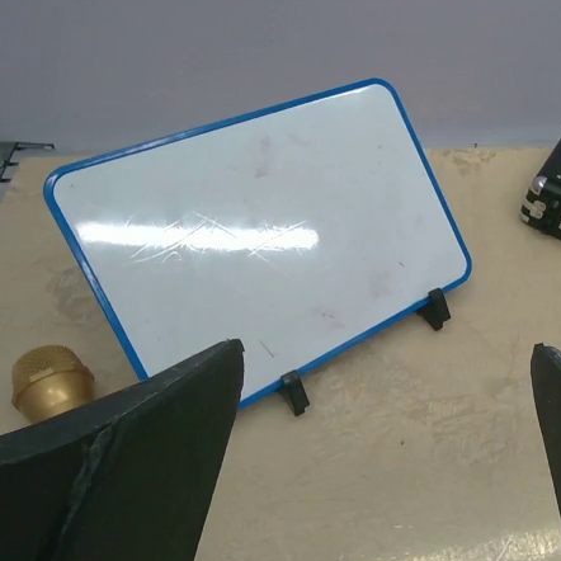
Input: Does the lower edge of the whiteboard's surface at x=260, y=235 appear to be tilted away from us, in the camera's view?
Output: no
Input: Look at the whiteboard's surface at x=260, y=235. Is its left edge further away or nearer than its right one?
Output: nearer
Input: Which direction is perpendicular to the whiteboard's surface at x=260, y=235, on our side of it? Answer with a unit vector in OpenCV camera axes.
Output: (0.20, -0.12, -0.97)
